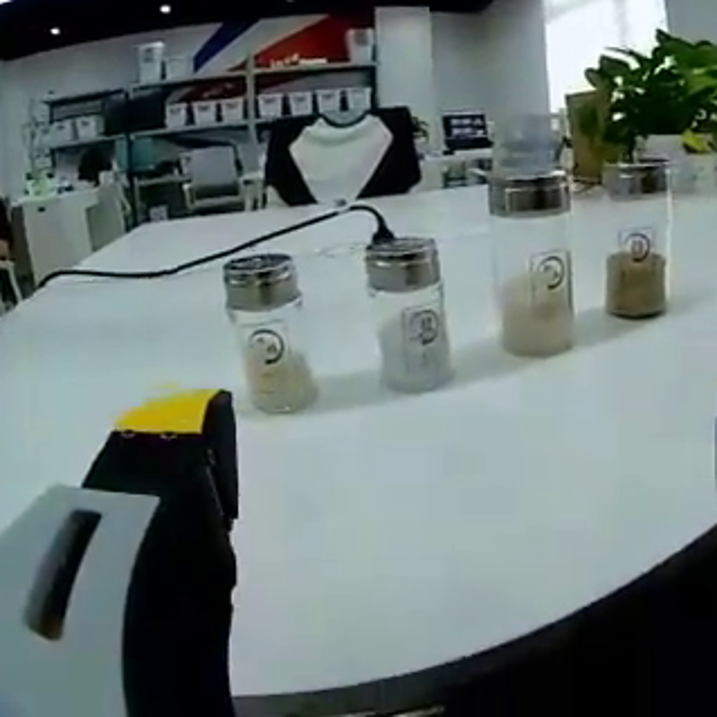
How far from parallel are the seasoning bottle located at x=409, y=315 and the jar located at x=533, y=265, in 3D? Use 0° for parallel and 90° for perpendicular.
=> 2°
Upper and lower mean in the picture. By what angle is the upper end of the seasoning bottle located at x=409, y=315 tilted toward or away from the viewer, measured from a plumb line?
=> away from the viewer by 5°
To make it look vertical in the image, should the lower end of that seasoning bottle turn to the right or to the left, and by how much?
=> turn it to the left by 7°
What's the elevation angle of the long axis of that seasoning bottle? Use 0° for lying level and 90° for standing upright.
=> 85°
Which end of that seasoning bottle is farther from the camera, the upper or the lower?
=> the lower end
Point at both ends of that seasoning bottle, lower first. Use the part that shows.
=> x=420, y=391 and x=400, y=238
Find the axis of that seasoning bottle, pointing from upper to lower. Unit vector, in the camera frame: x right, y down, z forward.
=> x=0.14, y=0.93, z=0.35
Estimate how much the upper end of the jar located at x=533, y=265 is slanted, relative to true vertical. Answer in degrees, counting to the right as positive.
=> 0
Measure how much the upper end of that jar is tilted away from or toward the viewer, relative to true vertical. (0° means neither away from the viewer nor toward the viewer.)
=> away from the viewer by 4°
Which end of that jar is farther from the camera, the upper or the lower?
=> the lower end
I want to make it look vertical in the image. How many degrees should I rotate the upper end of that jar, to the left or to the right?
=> turn it to the right by 3°
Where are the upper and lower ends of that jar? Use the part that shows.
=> x=528, y=173 and x=537, y=356
